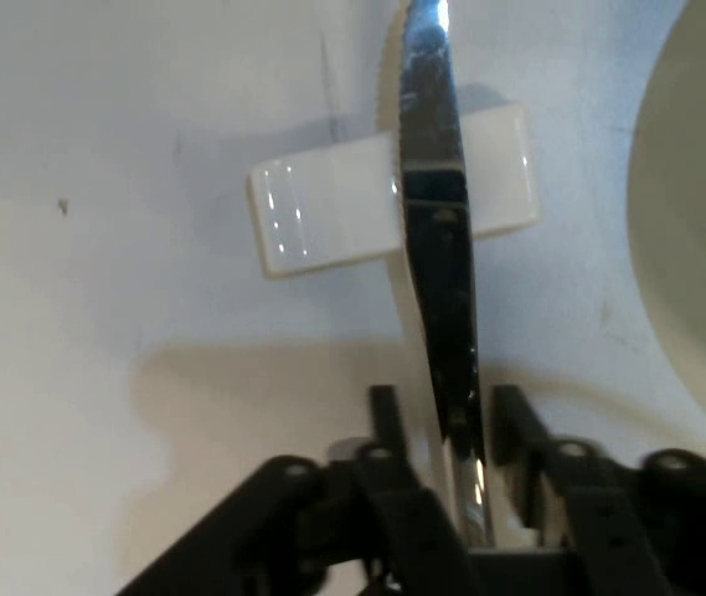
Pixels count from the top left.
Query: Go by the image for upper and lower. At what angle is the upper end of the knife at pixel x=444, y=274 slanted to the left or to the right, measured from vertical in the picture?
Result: 6° left.
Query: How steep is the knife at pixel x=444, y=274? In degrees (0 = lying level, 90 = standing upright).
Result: 1°.
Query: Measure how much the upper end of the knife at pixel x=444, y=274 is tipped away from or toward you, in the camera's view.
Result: 2° toward.
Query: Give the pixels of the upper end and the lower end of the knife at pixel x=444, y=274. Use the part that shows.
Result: x=414, y=0 and x=476, y=545
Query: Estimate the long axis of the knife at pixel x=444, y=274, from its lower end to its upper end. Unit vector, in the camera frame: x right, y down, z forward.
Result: x=-0.12, y=-0.99, z=-0.05
